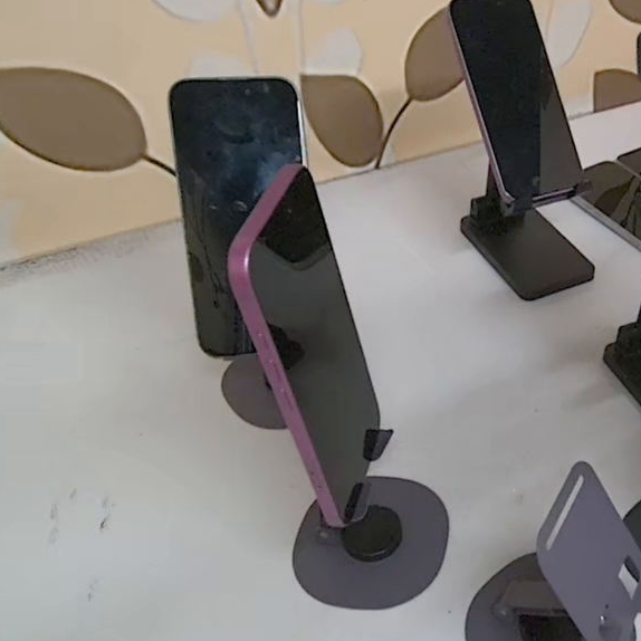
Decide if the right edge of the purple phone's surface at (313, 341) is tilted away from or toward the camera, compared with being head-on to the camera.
Away.
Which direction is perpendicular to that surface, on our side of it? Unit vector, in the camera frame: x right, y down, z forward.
[0.92, -0.02, -0.39]
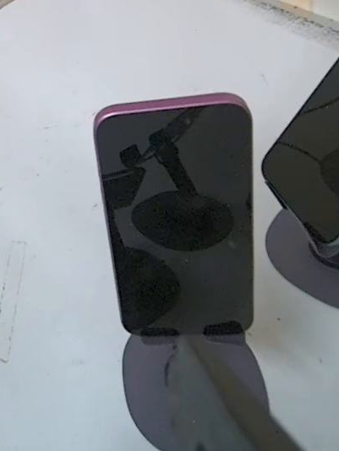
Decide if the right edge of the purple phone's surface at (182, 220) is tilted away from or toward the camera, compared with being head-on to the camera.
Away.
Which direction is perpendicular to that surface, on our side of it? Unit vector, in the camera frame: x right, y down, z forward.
[0.14, 0.69, -0.71]
